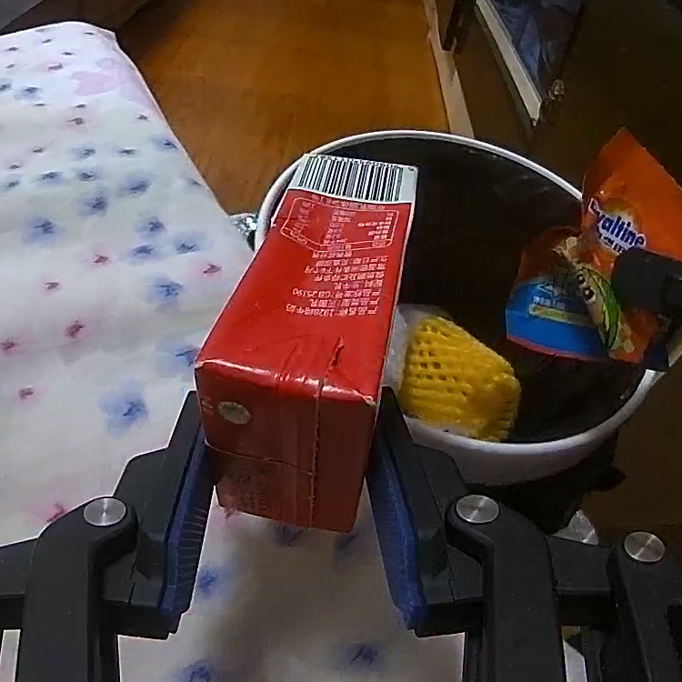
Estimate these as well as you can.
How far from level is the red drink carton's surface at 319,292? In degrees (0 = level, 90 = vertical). 13 degrees.
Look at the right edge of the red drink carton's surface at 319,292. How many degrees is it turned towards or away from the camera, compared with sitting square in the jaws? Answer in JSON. {"direction": "towards", "degrees": 1}
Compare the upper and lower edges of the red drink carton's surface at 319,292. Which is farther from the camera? Upper.
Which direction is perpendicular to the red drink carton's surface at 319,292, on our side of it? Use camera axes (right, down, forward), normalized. x=0.05, y=-0.72, z=-0.69
